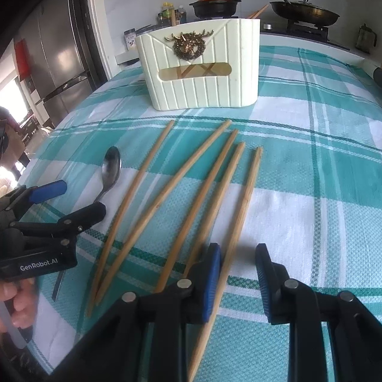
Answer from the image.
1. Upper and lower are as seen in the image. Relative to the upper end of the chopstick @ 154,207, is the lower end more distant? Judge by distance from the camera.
No
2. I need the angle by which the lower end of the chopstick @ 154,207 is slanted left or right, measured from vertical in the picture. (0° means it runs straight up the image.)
Left by 36 degrees
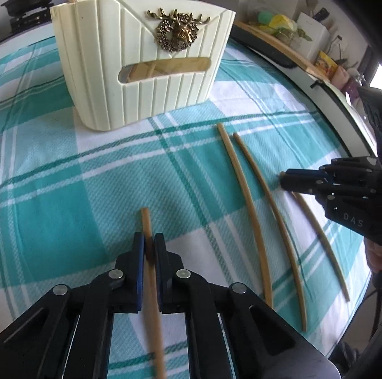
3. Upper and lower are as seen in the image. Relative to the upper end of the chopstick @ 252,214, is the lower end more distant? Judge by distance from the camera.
No
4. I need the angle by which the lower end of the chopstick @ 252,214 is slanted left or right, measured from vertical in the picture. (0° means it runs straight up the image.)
Right by 15 degrees
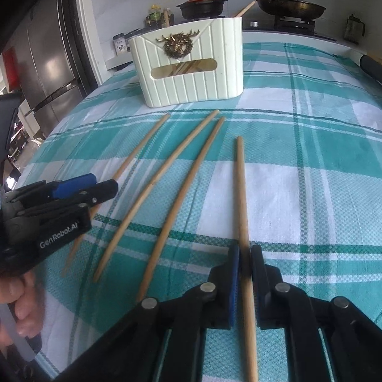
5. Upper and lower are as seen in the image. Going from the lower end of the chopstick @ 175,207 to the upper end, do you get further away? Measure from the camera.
Yes
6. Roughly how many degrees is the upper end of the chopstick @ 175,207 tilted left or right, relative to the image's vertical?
Right by 25 degrees
